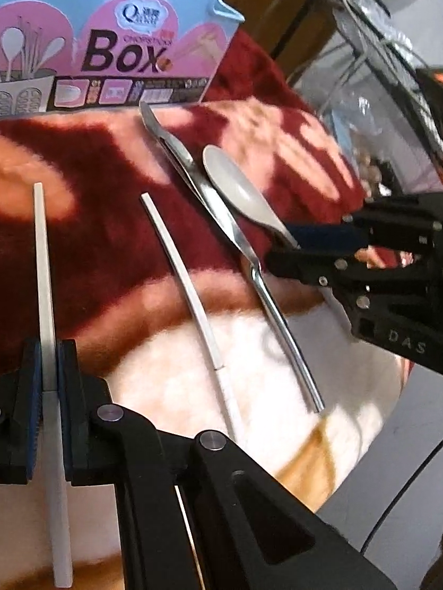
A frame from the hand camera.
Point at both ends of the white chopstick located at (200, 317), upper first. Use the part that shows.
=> (144, 193) and (242, 445)
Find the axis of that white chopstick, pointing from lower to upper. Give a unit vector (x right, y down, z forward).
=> [-0.40, -0.92, -0.01]
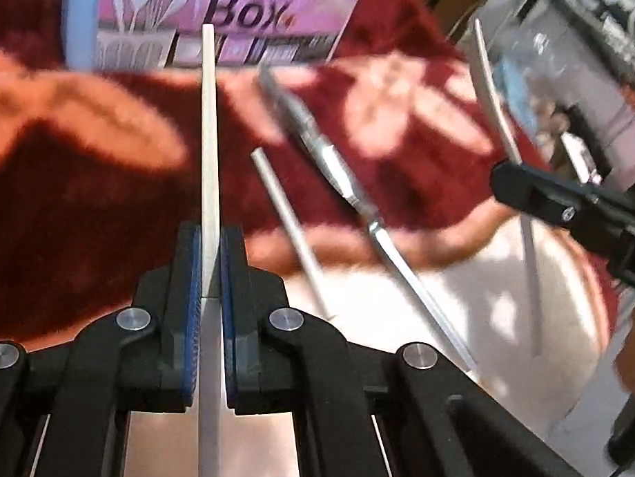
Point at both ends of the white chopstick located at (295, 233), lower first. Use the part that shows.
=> (334, 318) and (255, 148)
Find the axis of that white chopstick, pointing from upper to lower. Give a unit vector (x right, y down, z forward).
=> [0.43, 0.88, -0.22]
